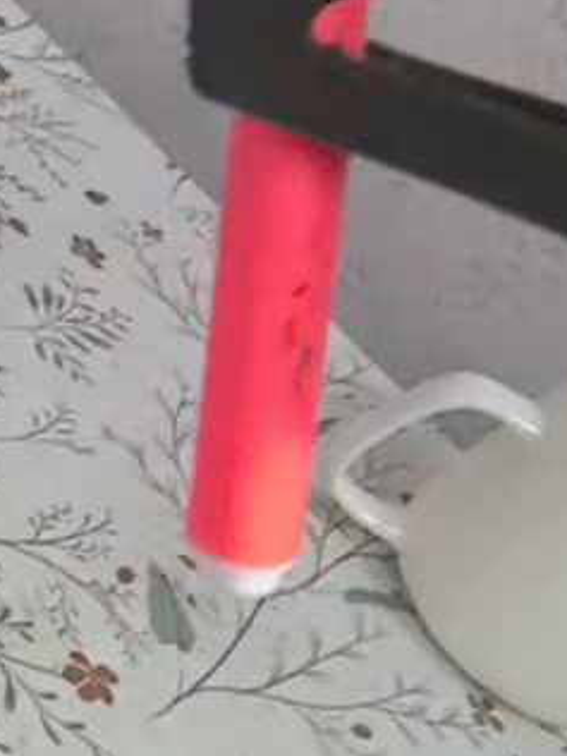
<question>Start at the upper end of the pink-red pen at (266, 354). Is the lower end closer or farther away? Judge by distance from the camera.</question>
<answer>Farther away</answer>
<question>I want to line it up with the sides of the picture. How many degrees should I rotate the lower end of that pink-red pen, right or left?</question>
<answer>Turn it 6° right</answer>
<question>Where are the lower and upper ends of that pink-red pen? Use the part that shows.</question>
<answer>(240, 589) and (292, 116)</answer>
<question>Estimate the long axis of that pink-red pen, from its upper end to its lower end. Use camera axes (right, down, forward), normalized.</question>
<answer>[-0.11, 0.97, 0.23]</answer>
